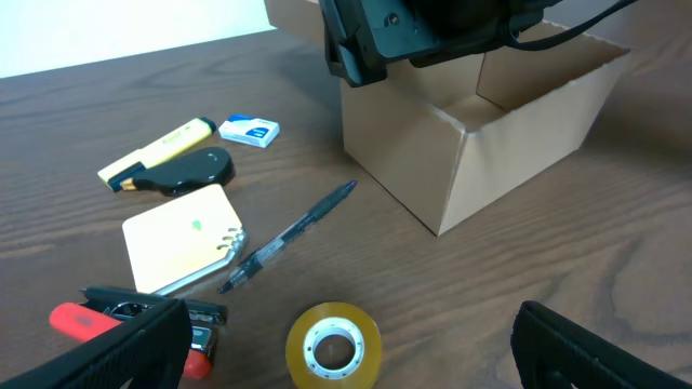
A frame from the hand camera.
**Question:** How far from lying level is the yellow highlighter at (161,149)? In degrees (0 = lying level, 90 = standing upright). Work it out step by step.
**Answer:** Ends: right (214,123); left (102,179)
Axis, left to right (right, down, forward): [0.64, -0.54, 0.56]
Up: [-0.02, -0.69, -0.72]
Result: 3°.

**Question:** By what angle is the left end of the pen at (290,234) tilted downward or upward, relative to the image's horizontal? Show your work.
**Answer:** Ends: left (218,291); right (356,181)
Result: 38° downward.

